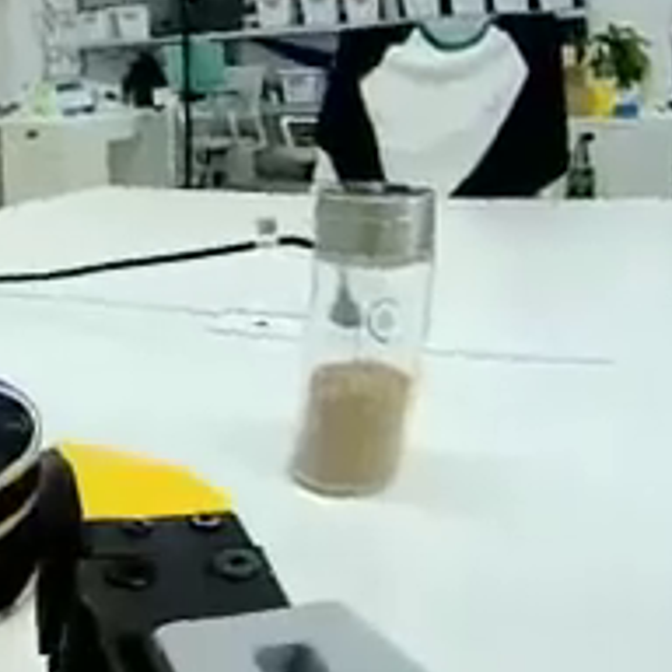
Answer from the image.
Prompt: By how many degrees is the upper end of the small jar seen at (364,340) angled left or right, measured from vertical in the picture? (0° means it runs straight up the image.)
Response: 5° right

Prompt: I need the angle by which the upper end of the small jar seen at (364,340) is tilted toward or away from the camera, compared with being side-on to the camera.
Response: 19° toward the camera

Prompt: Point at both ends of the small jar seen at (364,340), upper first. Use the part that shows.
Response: (369,183) and (342,496)

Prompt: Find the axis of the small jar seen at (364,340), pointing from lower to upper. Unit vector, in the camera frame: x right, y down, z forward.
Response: (0.04, -0.95, -0.30)

